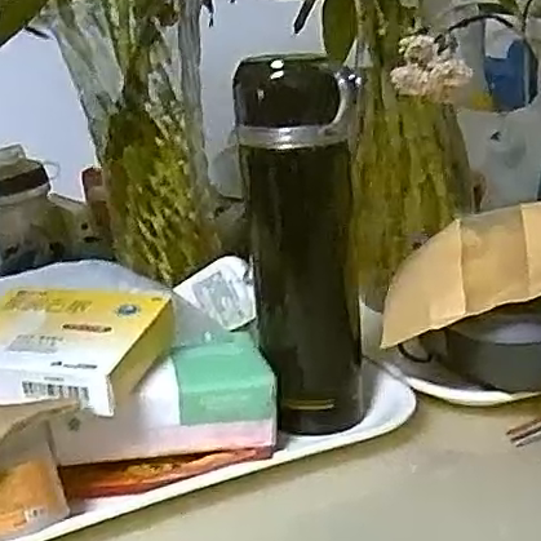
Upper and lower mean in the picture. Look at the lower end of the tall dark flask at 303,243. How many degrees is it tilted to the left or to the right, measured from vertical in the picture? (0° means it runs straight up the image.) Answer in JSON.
{"direction": "right", "degrees": 5}
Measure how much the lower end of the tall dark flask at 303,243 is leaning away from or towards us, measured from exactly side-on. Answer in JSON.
{"direction": "away", "degrees": 15}
